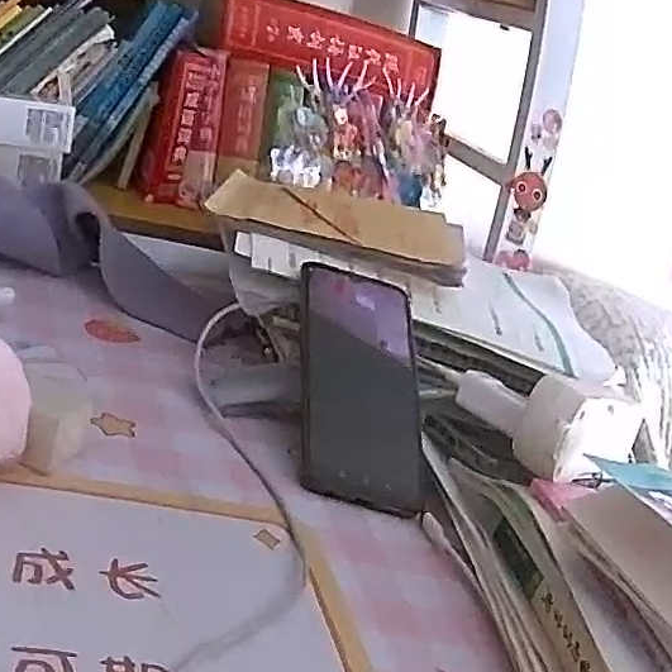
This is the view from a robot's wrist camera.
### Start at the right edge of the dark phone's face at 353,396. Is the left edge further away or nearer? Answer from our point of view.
Nearer

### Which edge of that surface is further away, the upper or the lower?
Upper

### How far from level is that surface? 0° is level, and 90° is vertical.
30 degrees

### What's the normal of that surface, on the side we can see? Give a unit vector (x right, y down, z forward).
(0.35, -0.60, -0.72)

